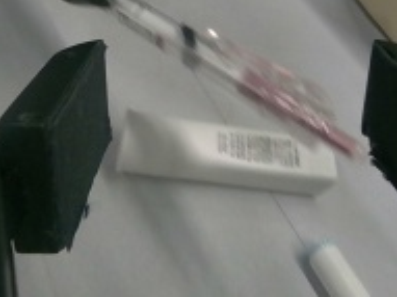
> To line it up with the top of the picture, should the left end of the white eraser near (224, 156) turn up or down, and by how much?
Turn it down by 9 degrees
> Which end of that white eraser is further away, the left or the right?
Right
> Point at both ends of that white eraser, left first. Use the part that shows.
(115, 138) and (337, 175)
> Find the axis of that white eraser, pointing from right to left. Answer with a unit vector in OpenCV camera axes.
[-0.97, -0.16, -0.20]
